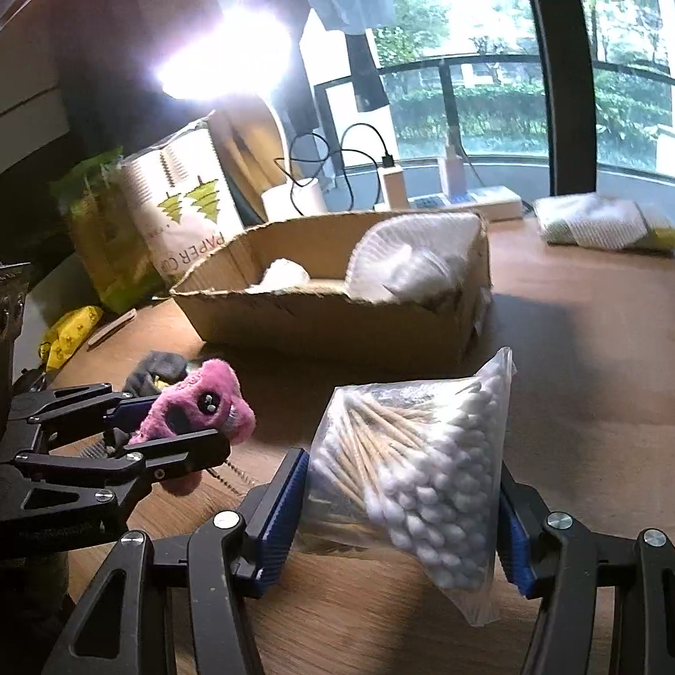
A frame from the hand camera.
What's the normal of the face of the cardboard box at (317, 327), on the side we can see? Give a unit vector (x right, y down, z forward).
[-0.42, 0.74, -0.53]
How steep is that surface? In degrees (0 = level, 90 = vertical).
83°
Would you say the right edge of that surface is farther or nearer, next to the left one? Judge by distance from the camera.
nearer
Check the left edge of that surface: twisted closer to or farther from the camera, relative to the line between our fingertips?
farther
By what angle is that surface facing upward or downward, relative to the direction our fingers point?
down by 41°
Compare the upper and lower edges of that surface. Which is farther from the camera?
lower
